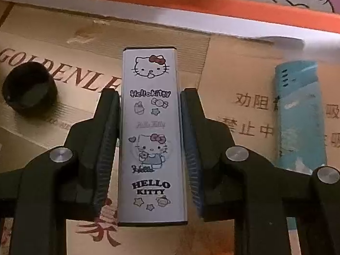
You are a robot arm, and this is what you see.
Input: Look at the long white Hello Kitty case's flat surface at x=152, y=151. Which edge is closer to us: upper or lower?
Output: The lower edge.
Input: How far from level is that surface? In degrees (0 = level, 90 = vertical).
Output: 11 degrees.
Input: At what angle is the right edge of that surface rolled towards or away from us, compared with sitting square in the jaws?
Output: 2 degrees towards us.
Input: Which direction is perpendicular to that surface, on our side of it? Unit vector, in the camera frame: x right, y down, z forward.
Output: [0.02, -0.34, -0.94]
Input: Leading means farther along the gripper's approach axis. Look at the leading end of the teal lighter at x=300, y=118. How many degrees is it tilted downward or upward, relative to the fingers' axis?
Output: 41 degrees upward.
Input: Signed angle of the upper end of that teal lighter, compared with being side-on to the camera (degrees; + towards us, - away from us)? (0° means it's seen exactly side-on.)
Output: -17
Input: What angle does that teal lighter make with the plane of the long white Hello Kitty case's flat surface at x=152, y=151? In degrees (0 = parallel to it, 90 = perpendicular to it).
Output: 5 degrees.
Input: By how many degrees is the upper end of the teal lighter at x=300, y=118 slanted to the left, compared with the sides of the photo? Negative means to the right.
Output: 1
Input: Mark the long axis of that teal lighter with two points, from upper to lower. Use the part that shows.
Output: x=297, y=60 and x=299, y=175
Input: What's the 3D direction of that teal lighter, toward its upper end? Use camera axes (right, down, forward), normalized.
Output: [0.15, -0.96, 0.25]
